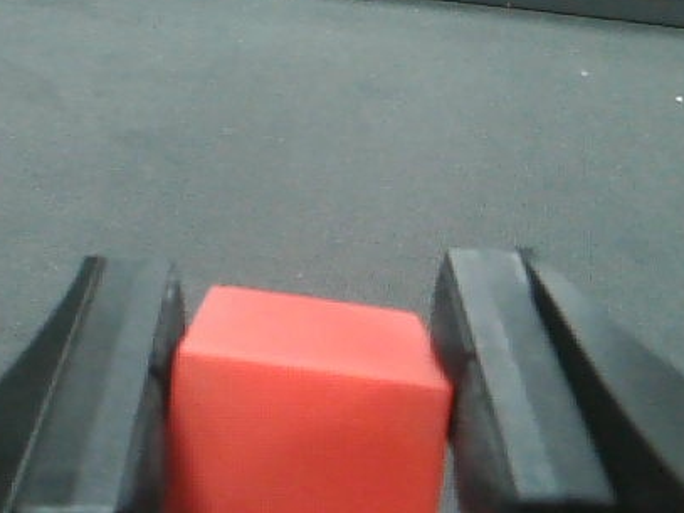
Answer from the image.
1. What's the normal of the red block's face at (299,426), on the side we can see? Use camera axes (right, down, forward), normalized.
[-0.04, 0.29, -0.96]
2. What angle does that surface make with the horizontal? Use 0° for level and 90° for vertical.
69°
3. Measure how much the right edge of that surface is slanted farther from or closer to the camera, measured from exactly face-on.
closer to the camera by 6°
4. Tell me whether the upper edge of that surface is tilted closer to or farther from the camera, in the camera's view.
closer to the camera
